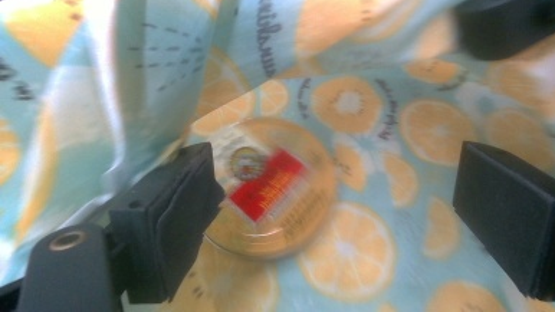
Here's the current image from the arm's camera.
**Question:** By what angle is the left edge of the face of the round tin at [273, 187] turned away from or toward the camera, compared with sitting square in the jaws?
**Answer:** toward by 7°

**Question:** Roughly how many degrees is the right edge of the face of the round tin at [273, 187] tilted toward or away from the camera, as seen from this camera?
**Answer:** away by 2°

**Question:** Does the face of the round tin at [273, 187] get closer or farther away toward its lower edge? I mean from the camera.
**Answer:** closer

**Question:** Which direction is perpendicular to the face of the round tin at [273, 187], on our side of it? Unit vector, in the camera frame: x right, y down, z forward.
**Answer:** x=0.04, y=-0.48, z=-0.88

